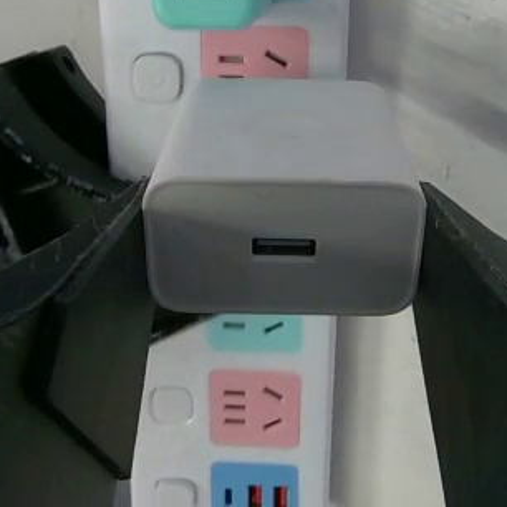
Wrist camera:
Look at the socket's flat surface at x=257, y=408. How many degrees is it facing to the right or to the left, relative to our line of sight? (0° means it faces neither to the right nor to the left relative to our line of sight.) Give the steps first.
Normal (right, down, forward): x=-0.06, y=0.48, z=-0.88
Result: Left by 4 degrees.

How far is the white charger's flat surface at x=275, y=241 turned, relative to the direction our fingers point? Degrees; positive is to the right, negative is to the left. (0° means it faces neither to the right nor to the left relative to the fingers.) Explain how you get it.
Normal (right, down, forward): x=-0.07, y=0.45, z=-0.89
Fingers: x=0.03, y=-0.88, z=0.47
Result: -1

